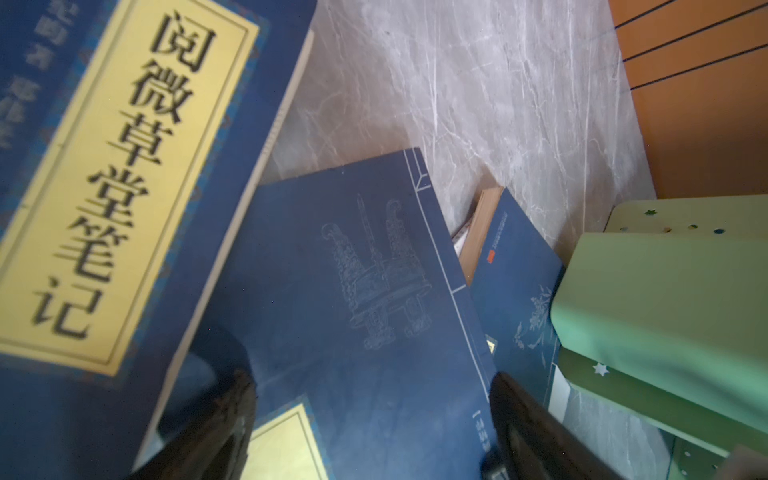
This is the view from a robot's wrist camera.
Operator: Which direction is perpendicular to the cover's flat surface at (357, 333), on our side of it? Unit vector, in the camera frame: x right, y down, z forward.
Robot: x=0.45, y=-0.03, z=-0.89
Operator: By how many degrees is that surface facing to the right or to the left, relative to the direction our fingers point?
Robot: Right by 27 degrees.
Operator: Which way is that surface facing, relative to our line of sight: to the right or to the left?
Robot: Right.
